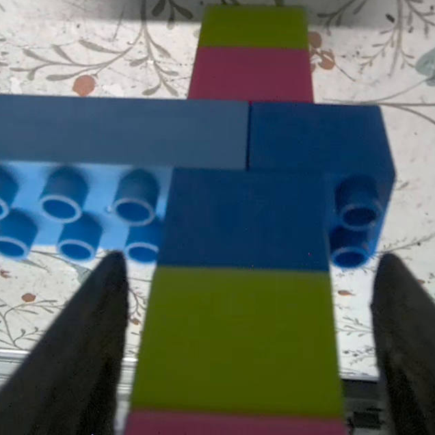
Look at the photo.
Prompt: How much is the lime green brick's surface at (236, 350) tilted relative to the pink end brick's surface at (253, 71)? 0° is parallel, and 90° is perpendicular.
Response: 4°

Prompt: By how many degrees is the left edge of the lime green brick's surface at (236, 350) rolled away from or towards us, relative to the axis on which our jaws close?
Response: towards by 2°

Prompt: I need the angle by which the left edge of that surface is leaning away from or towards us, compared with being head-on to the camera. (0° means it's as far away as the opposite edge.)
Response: 0°

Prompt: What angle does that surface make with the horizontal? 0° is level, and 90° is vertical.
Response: 86°

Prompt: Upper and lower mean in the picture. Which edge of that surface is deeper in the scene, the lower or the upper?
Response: upper

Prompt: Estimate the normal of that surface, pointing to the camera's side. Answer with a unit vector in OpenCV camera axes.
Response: x=-0.03, y=-0.47, z=-0.88

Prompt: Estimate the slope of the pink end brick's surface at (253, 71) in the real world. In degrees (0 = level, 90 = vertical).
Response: 90°

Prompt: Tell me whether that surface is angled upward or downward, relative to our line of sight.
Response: up

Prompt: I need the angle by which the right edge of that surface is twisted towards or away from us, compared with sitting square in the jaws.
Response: away by 1°

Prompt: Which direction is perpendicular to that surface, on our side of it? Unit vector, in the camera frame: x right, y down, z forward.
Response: x=-0.04, y=-0.53, z=-0.85

